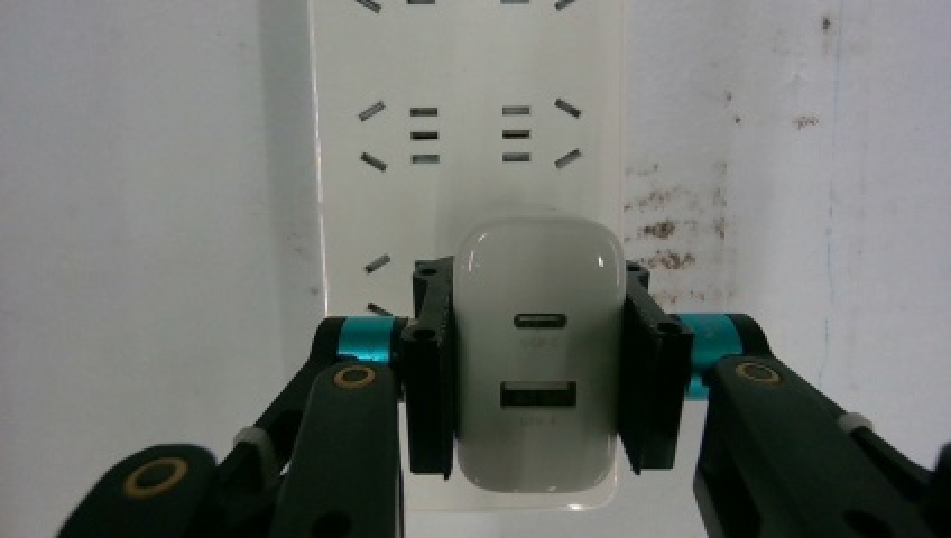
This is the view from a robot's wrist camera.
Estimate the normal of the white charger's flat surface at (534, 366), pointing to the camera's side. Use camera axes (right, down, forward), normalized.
(0.00, 0.15, -0.99)
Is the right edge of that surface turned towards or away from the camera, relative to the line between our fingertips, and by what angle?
towards by 1 degree
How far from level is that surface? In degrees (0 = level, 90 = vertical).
3 degrees
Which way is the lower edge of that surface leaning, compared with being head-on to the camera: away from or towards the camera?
away
